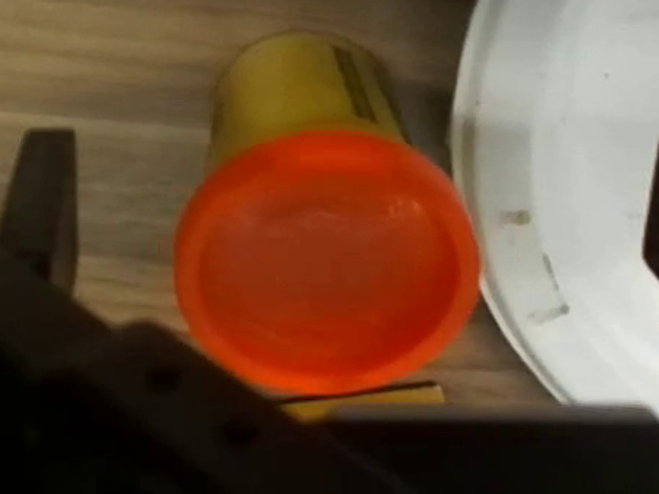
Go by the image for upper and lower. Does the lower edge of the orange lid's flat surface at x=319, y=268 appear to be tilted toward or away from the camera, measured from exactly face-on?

away from the camera

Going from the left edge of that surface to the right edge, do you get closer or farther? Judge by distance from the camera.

farther

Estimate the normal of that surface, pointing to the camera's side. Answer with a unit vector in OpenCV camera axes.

[0.17, 0.55, -0.82]

